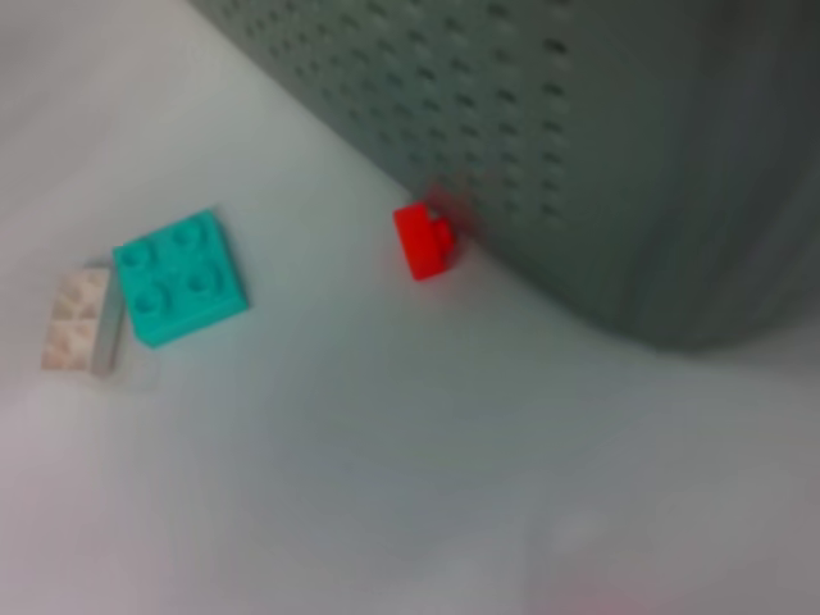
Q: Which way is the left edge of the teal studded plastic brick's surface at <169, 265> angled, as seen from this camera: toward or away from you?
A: Away from me.
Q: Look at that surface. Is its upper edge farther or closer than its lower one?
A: Farther.
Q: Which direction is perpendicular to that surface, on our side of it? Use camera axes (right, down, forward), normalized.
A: (-0.12, -0.30, -0.95)
